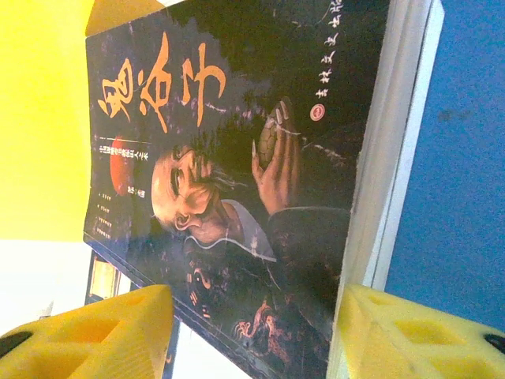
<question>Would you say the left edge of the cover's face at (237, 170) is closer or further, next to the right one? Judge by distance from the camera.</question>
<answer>Further</answer>
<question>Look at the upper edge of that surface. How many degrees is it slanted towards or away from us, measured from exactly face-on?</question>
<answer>4° away from us</answer>
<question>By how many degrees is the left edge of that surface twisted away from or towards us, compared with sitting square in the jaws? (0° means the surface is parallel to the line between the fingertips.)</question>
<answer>44° away from us</answer>
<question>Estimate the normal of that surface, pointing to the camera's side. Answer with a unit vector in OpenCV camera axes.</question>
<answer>[-0.70, 0.00, -0.72]</answer>
